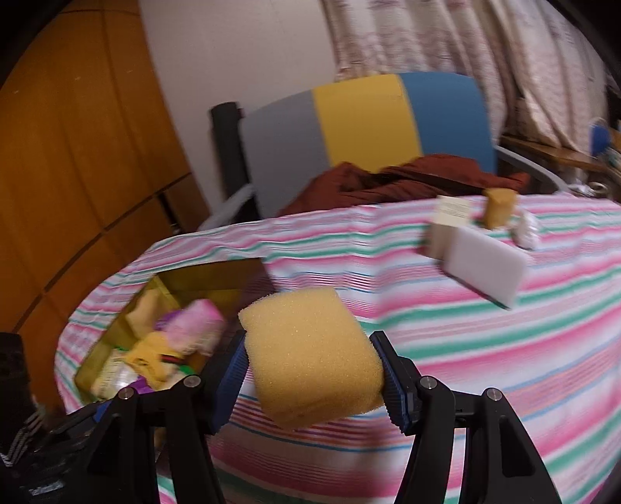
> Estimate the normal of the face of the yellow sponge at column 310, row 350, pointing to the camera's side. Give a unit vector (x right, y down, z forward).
[-0.03, -0.83, -0.55]
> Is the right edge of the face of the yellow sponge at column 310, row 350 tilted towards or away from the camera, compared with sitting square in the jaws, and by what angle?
Towards by 2 deg
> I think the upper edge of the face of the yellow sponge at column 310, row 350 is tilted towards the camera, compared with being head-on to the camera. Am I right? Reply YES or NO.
NO
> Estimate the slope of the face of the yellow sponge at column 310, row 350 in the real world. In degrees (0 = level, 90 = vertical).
13 deg
